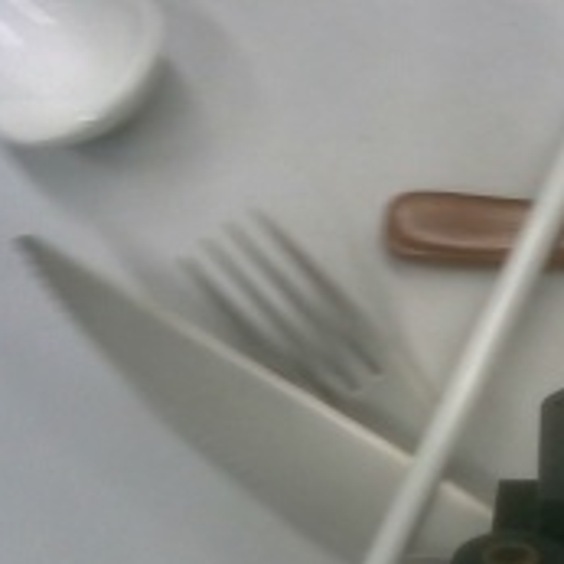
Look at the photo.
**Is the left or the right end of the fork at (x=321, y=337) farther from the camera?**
the left end

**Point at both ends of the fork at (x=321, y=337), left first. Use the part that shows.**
(x=203, y=237) and (x=428, y=426)

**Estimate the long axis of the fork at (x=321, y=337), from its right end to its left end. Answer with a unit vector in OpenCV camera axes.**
(-0.64, -0.56, 0.53)

